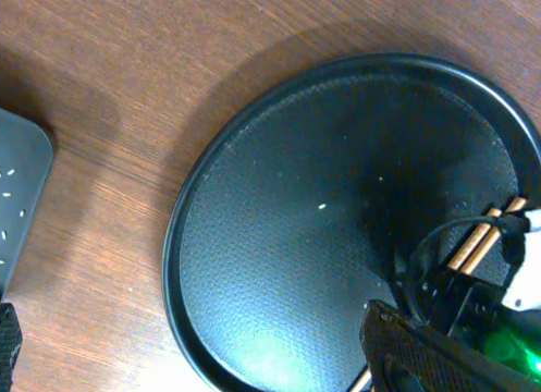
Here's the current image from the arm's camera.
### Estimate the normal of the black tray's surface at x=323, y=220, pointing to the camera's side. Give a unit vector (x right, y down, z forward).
x=0.29, y=0.26, z=-0.92

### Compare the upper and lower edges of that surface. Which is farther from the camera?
the lower edge

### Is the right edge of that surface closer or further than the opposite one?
further

